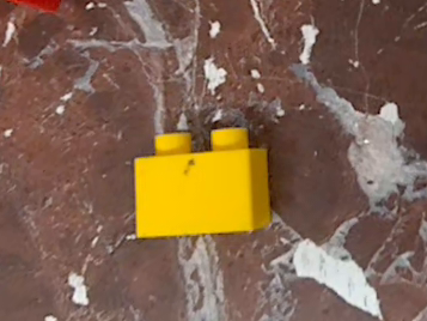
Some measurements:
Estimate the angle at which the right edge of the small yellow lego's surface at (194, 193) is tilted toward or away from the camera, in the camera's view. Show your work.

Normal (right, down, forward): [-0.37, -0.01, -0.93]
Result: 23 deg toward the camera

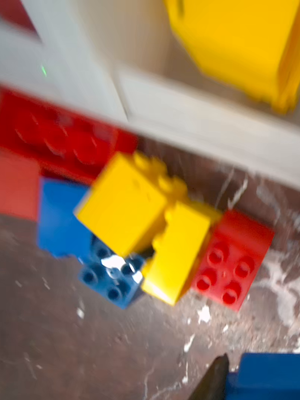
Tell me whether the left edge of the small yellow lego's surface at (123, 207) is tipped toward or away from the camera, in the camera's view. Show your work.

Normal (right, down, forward): [-0.49, 0.03, -0.87]
Result: away from the camera

